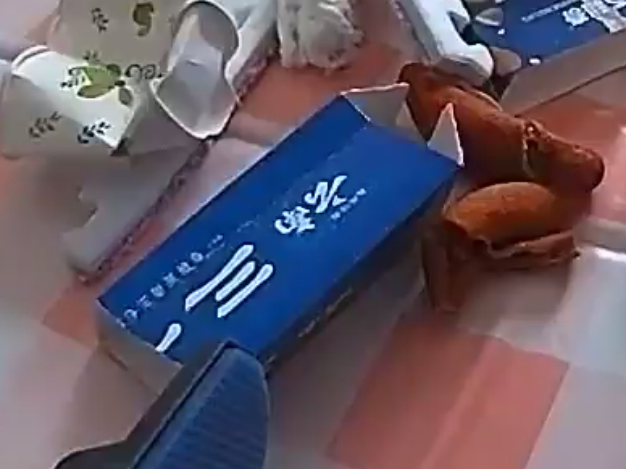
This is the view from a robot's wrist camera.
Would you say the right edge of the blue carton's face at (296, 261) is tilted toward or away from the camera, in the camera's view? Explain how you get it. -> Normal (right, down, forward): (-0.23, -0.65, -0.73)
Result: toward the camera
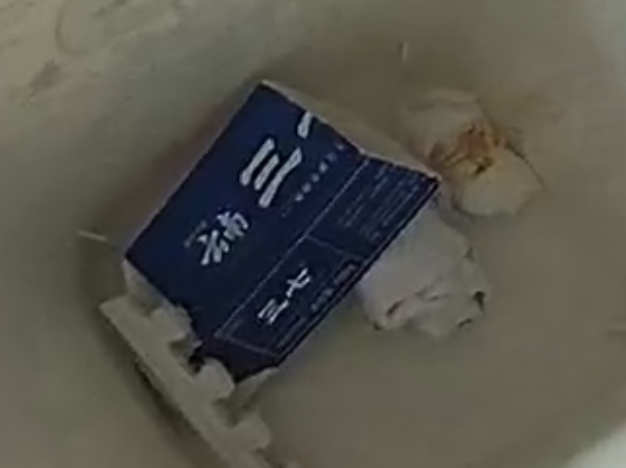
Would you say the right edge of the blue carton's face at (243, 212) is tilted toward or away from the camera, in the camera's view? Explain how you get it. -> Normal (right, down, forward): (-0.38, 0.14, -0.91)
Result: toward the camera
